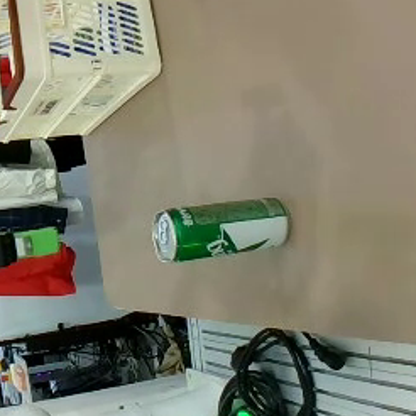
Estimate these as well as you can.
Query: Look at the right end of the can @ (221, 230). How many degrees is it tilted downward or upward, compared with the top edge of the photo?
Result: up by 9 deg
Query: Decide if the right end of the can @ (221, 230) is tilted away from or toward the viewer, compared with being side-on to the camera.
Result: away
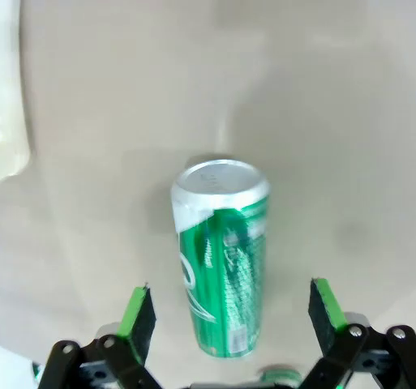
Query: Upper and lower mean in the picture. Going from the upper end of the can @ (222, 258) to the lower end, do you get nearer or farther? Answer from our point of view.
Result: farther
